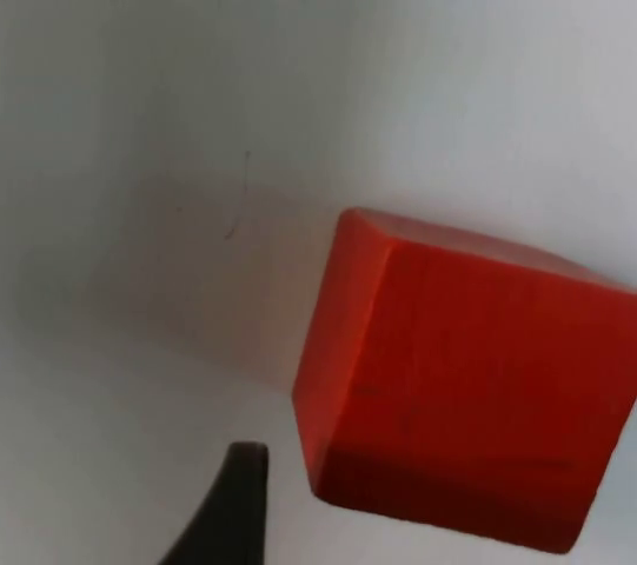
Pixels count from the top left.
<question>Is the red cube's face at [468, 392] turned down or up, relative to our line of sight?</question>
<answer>down</answer>
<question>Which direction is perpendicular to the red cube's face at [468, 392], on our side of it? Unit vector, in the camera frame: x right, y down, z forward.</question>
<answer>x=0.04, y=0.20, z=-0.98</answer>
